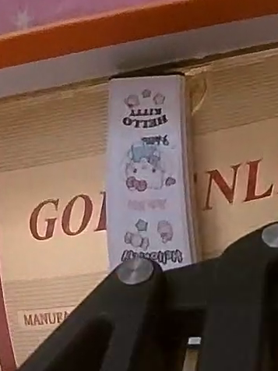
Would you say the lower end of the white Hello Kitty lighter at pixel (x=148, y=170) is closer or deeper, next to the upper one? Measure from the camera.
Closer
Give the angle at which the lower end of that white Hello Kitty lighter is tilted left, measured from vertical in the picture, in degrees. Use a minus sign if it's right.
-2
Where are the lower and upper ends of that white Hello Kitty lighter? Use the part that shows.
(x=155, y=267) and (x=148, y=73)
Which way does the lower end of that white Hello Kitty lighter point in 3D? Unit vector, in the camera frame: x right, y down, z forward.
[0.00, 0.97, -0.26]
